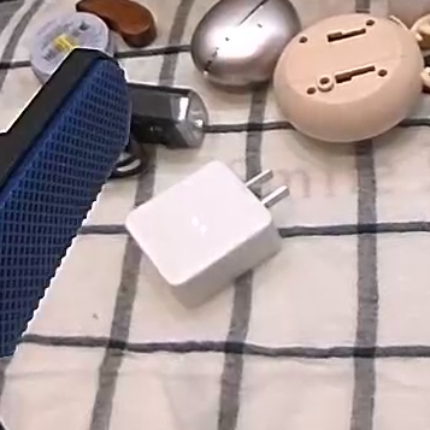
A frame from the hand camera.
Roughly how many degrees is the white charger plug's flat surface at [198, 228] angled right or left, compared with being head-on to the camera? 17 degrees left
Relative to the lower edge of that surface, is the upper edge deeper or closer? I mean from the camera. Deeper
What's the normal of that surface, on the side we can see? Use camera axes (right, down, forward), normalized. (-0.24, -0.50, -0.84)
